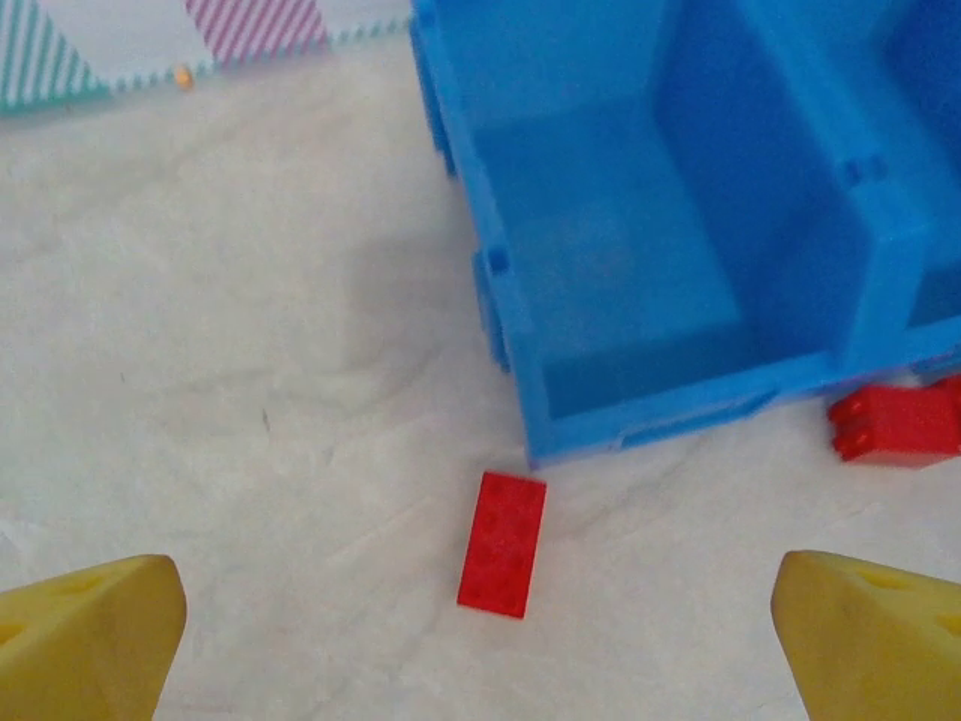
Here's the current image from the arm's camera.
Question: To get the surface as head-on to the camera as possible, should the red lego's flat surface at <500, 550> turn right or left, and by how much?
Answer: Turn it 1 deg right.

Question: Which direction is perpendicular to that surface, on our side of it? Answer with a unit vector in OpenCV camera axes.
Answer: [-0.06, -0.33, -0.94]

